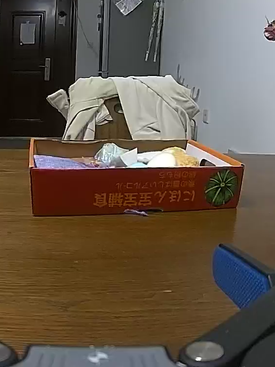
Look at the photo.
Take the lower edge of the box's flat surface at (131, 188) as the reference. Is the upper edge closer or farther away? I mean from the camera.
Closer
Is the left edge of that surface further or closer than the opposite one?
Closer
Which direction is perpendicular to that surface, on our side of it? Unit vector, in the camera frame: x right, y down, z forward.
(0.25, 0.35, -0.90)
